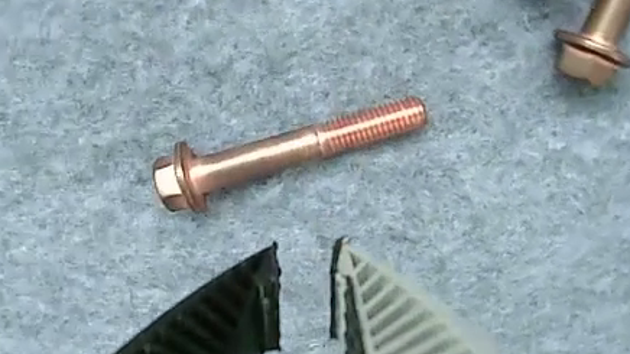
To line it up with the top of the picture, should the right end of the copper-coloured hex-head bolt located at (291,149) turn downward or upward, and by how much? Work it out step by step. Ends: right (426,110); left (155,188)
Result: turn it 16 degrees down
